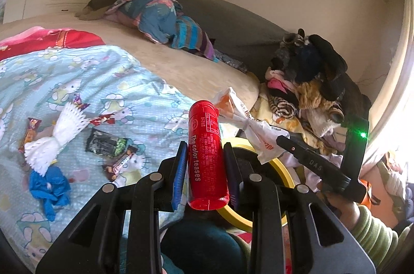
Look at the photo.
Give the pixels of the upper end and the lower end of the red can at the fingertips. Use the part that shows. column 201, row 100 and column 211, row 210
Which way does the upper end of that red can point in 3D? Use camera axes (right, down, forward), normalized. [-0.09, -0.82, 0.57]
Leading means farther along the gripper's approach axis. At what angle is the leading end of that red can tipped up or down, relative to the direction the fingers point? up by 29°
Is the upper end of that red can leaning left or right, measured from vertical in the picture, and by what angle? left by 5°
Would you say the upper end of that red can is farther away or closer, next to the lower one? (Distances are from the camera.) farther away
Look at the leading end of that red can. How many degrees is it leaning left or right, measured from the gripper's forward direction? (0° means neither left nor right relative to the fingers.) left by 5°
